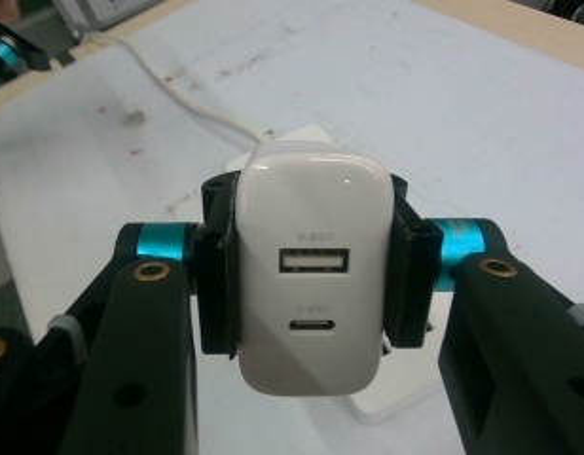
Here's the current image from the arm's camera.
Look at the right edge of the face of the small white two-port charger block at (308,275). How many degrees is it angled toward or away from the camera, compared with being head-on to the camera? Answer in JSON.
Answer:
{"direction": "away", "degrees": 4}
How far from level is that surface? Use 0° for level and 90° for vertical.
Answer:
50°
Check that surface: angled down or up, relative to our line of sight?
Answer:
down
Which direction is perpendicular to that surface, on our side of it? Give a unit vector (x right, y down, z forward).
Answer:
x=0.03, y=0.24, z=-0.97
